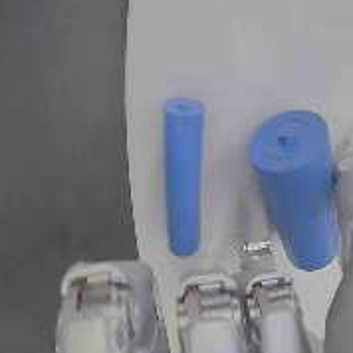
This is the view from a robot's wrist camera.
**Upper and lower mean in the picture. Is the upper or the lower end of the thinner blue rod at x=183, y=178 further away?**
lower

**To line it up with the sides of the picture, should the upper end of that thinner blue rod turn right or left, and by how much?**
turn it 1° left

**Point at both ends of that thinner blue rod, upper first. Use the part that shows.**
x=186, y=99 and x=184, y=255

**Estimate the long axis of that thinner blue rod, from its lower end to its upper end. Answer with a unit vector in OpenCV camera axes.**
[-0.01, -0.87, -0.49]

